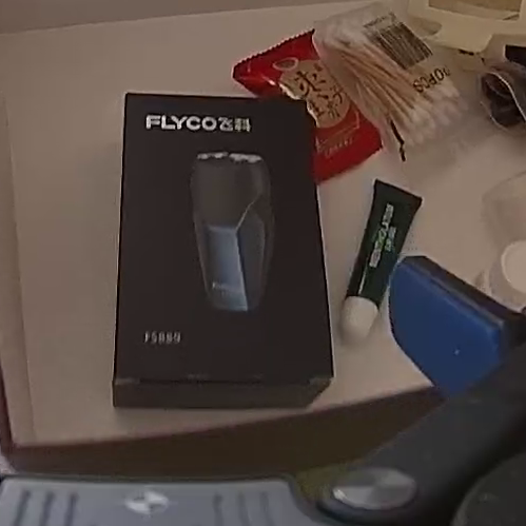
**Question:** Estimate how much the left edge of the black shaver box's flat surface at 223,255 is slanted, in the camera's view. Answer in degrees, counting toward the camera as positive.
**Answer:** 8

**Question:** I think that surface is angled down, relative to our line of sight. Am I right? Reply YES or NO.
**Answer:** NO

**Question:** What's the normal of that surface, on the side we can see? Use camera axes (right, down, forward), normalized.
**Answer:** (0.17, -0.43, -0.89)

